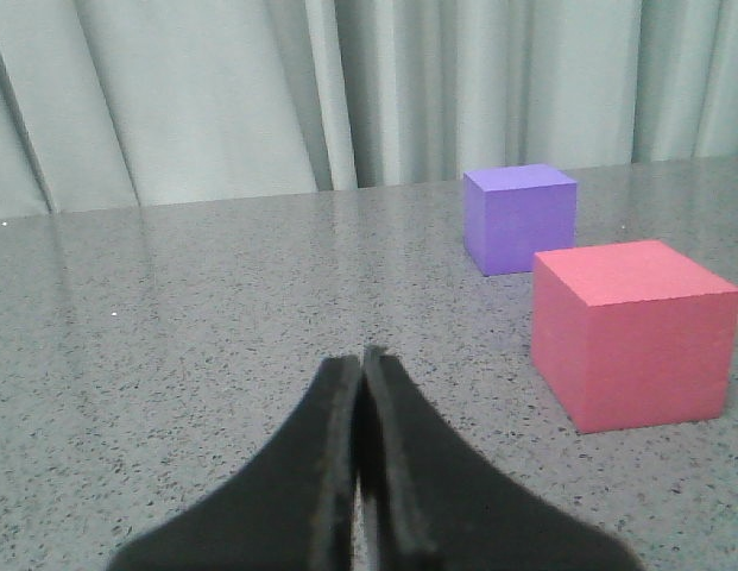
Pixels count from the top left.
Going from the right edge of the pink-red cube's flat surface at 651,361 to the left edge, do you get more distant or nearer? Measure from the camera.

Nearer.

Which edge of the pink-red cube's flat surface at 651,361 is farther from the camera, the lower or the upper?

Lower.

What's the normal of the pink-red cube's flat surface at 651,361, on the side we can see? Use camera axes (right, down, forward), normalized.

x=0.07, y=0.40, z=-0.91

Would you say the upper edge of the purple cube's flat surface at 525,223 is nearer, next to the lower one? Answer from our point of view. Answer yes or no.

Yes.

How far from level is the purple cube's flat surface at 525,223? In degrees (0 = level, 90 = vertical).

90 deg.

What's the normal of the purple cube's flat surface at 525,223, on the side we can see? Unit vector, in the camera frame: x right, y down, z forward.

x=0.05, y=0.41, z=-0.91

